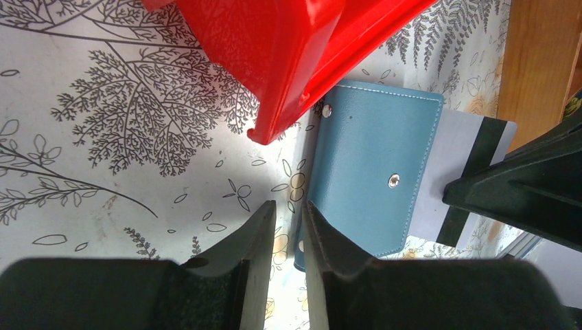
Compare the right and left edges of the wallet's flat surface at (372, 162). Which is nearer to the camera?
left
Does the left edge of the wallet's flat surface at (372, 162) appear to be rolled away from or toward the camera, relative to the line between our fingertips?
toward
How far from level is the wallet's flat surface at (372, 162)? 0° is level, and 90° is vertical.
10 deg
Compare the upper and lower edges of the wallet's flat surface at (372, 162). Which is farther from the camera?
lower
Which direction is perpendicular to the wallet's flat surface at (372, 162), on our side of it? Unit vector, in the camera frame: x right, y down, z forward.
[0.43, 0.32, -0.85]
